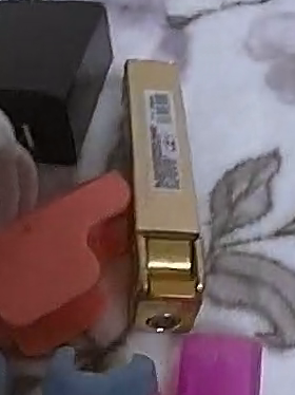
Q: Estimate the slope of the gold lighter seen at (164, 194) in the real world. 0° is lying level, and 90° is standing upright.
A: 2 degrees
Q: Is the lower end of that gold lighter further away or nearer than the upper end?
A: Nearer
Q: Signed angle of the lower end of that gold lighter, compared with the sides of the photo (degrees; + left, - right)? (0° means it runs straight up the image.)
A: -6
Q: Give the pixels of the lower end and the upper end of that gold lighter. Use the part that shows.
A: (177, 331) and (148, 58)
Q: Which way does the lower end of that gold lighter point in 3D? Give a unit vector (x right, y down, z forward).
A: [0.06, 0.80, -0.59]
